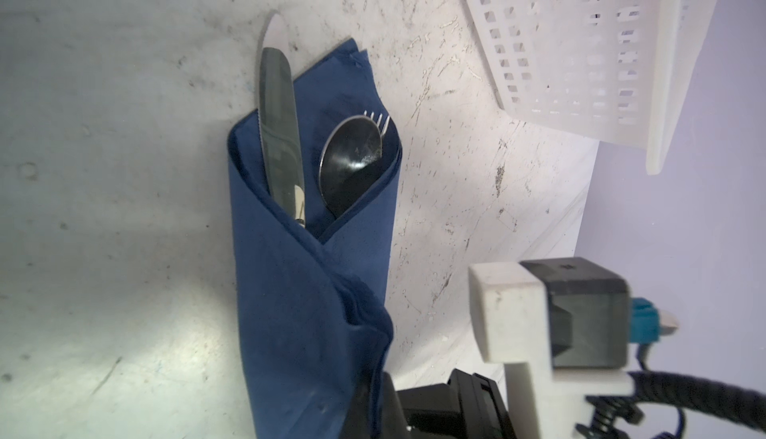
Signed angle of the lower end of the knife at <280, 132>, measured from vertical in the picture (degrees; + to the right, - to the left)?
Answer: 6
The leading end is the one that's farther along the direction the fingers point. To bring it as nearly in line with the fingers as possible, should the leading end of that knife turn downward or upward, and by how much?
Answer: turn it down by 71°
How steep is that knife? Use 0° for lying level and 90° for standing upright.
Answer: 8°
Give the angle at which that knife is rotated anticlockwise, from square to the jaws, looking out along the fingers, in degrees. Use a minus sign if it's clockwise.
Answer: 4
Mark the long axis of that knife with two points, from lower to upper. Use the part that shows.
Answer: <290, 228> and <267, 12>
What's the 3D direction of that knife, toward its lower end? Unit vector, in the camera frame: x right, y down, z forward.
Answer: x=0.07, y=0.99, z=0.08
